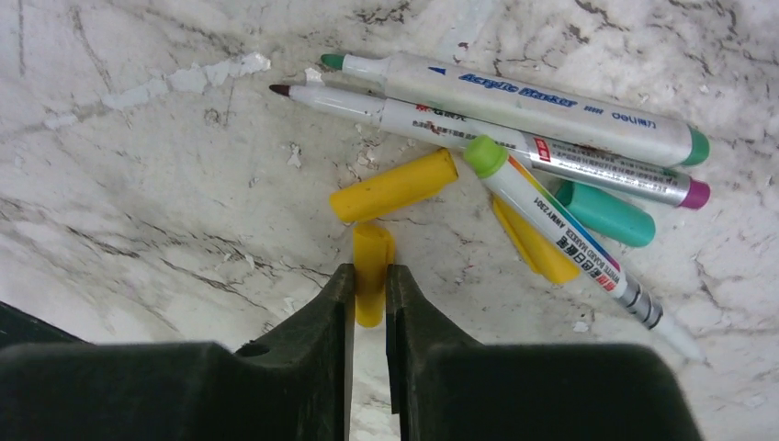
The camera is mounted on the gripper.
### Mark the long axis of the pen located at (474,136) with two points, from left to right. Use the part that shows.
(270,84) and (708,197)

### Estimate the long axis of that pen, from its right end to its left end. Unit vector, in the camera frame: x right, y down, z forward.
(-0.97, -0.25, 0.02)

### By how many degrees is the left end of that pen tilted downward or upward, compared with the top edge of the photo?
upward by 15°

